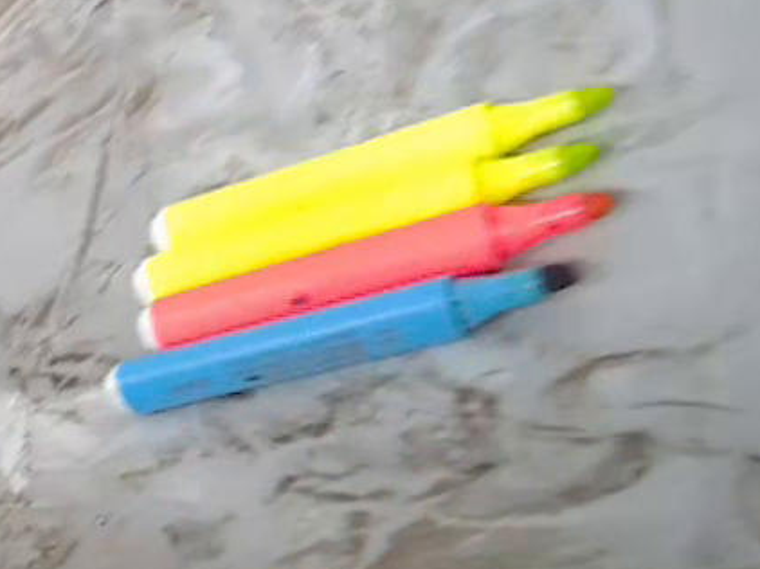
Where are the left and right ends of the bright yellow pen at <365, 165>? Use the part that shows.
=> <148, 230> and <612, 91>
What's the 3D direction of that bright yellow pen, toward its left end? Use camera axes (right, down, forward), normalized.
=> (-0.93, 0.20, 0.31)
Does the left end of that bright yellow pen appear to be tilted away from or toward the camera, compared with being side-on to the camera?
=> away
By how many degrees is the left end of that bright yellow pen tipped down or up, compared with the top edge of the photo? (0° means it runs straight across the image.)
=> down by 17 degrees
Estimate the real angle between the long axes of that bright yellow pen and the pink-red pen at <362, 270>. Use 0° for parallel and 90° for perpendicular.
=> 1 degree
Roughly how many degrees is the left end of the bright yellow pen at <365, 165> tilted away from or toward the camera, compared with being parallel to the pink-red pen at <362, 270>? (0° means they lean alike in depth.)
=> 0 degrees
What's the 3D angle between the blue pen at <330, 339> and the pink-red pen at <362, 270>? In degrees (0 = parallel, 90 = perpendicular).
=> 1 degree
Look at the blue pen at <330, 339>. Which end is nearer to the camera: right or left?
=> right
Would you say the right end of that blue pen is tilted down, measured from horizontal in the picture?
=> nope
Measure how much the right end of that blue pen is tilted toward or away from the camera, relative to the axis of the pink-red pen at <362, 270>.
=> 0 degrees
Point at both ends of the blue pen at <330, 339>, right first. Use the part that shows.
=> <573, 277> and <113, 395>
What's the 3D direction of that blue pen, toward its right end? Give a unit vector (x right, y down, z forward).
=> (0.92, -0.24, -0.31)
